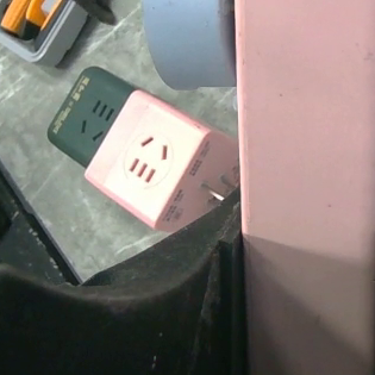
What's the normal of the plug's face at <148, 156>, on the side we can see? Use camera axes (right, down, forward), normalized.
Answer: [-0.53, -0.16, -0.83]
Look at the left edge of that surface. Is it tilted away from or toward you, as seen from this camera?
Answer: away
